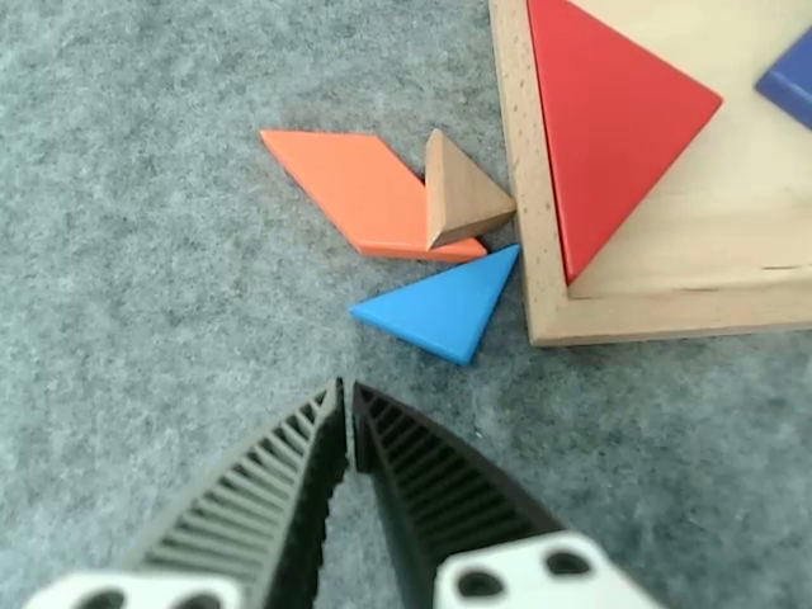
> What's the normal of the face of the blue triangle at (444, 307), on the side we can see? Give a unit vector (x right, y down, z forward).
[-0.08, -0.27, -0.96]
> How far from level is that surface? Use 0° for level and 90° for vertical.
1 degree
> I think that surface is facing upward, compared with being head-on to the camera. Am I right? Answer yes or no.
yes
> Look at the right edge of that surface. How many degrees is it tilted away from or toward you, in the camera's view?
1 degree toward
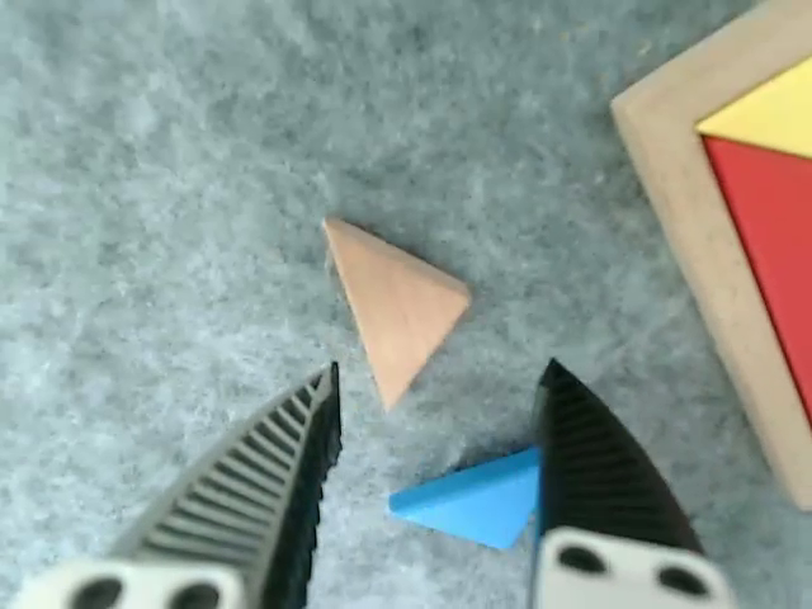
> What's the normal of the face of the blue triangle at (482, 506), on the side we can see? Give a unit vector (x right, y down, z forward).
[0.07, 0.42, -0.91]
